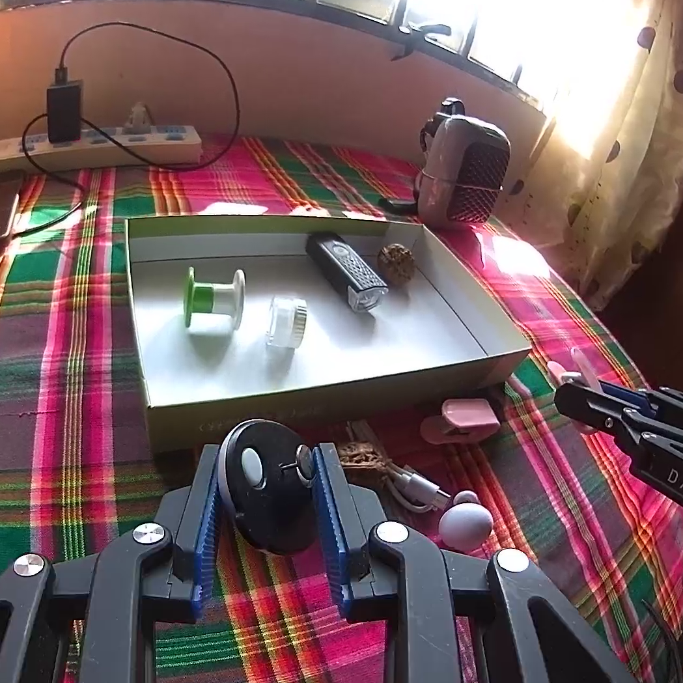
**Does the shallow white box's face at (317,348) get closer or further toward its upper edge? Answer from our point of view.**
Further

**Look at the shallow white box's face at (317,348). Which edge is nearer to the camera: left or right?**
The left edge

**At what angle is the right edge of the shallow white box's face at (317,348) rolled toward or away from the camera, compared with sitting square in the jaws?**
10° away from the camera

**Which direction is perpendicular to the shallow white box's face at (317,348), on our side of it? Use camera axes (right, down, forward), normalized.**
[0.32, -0.68, -0.66]

